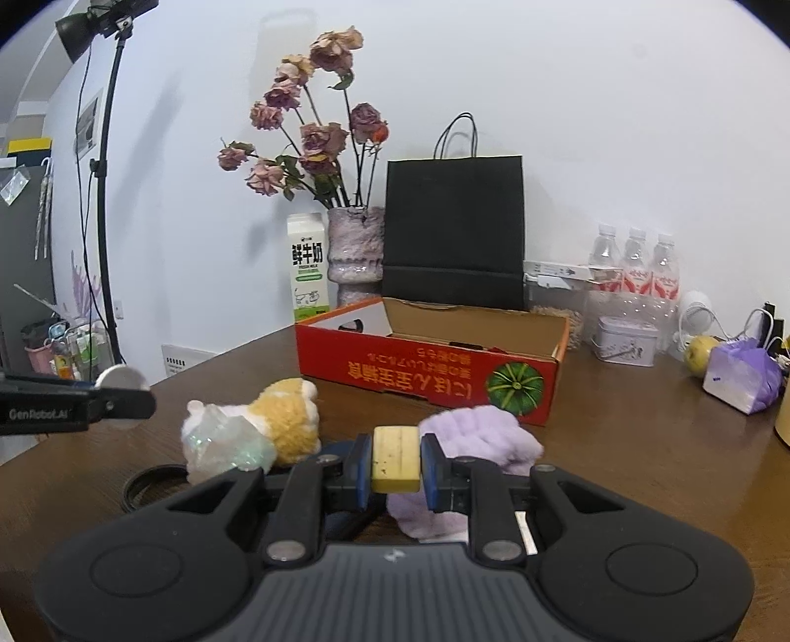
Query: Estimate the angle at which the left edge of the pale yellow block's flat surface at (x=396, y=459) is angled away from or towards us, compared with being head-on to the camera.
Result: 1 deg away from us
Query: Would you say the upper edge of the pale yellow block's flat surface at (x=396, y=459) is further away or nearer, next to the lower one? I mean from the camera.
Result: further away
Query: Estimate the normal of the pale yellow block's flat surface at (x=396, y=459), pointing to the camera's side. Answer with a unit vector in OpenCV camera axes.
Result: (-0.02, -0.79, -0.61)
